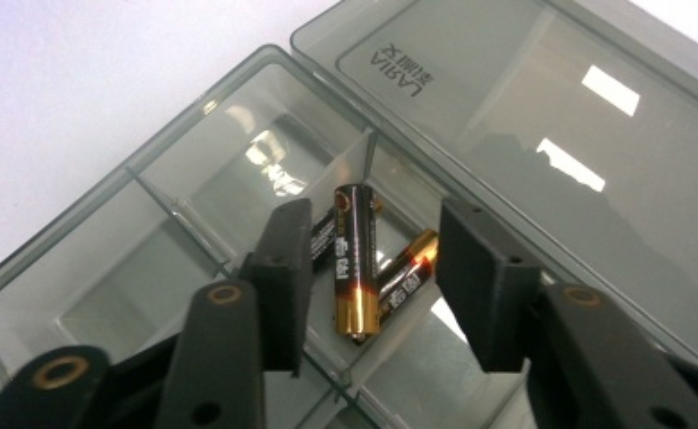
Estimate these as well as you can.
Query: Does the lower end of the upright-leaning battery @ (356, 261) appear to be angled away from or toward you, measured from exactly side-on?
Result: Toward
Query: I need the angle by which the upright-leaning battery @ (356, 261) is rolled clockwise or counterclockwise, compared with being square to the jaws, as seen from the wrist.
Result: 2 deg CCW
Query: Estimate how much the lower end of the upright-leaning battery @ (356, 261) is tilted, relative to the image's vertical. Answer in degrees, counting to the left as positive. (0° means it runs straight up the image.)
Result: -2
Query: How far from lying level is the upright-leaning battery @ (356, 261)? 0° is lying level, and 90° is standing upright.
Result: 0 deg
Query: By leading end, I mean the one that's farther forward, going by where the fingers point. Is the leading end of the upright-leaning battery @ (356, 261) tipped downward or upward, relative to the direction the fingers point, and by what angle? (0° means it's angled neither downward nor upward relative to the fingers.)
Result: 55 deg up
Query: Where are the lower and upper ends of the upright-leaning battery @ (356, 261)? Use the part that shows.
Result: (359, 342) and (353, 184)
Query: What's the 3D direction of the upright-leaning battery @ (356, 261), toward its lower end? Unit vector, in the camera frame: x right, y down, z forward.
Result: [0.03, 0.96, -0.29]
